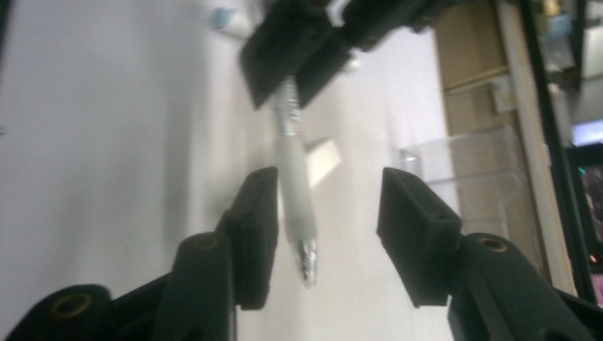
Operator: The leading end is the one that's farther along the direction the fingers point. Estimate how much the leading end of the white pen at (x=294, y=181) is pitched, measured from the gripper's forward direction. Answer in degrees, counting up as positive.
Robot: 59
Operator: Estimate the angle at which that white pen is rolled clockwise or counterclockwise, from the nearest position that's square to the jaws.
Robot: 10° counterclockwise
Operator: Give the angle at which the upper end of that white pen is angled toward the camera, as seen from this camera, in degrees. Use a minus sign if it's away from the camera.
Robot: -13
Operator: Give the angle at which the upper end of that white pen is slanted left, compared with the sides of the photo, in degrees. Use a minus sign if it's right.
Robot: 8
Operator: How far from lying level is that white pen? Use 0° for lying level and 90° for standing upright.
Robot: 5°
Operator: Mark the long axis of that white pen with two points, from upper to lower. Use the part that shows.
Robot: (x=280, y=78) and (x=309, y=286)
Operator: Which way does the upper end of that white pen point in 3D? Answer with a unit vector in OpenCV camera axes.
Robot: x=-0.14, y=-0.96, z=0.23
